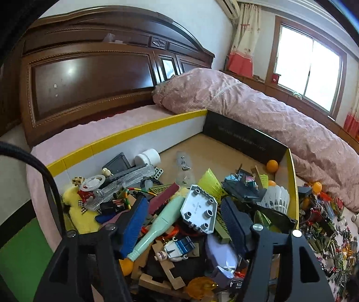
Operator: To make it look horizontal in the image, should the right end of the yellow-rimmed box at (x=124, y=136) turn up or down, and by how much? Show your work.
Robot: Ends: right (x=206, y=111); left (x=48, y=171)
Result: Turn it 21° down
